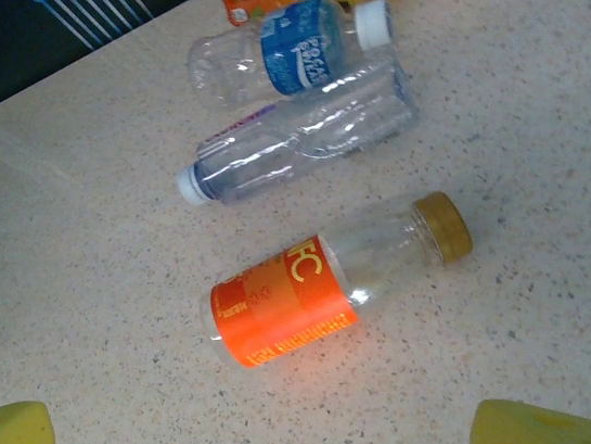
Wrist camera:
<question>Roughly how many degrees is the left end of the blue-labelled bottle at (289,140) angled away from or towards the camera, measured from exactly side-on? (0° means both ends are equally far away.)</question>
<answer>5 degrees away.</answer>
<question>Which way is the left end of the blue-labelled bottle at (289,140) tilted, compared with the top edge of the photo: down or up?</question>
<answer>Down.</answer>
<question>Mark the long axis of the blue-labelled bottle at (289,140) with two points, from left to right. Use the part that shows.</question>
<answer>(181,191) and (408,84)</answer>
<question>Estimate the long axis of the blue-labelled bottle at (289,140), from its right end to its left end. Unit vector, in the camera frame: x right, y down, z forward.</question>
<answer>(-0.92, 0.38, 0.13)</answer>
